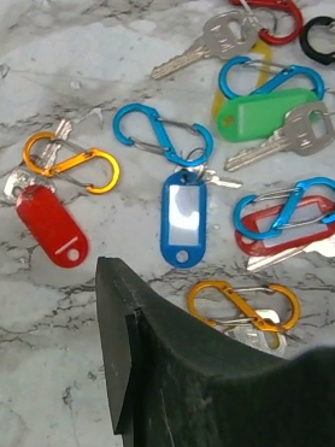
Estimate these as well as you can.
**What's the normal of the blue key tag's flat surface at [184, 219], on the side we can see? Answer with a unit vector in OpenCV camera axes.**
(0.02, 0.00, -1.00)

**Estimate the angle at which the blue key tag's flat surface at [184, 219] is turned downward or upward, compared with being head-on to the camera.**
0 deg

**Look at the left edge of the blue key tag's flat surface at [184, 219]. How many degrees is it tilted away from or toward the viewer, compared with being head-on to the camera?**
3 deg toward the viewer

